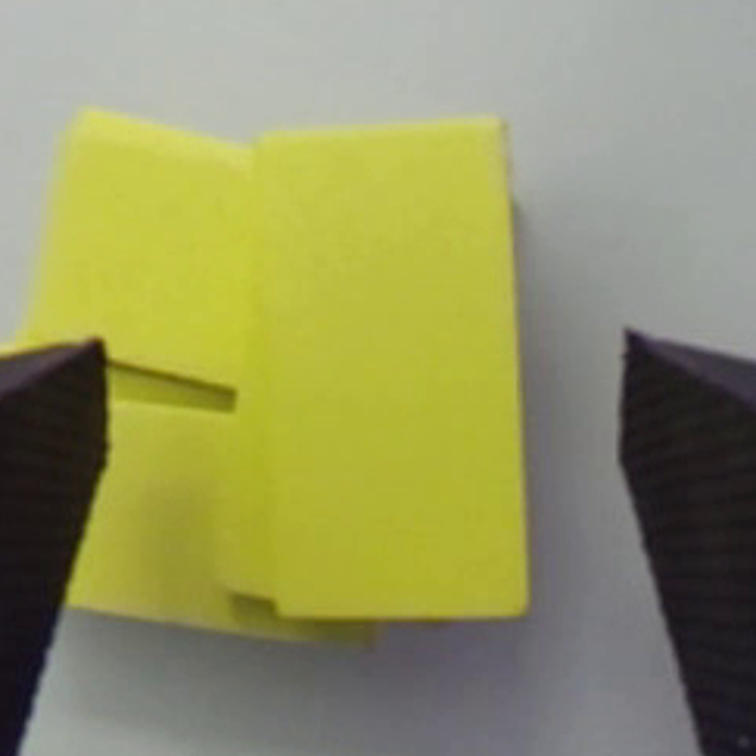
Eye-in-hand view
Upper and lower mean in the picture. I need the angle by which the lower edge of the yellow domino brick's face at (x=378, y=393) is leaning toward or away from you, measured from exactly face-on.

Away from me by 3 degrees

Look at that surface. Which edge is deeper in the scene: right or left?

The left edge

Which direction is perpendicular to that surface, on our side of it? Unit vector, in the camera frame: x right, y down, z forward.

x=-0.14, y=0.04, z=-0.99

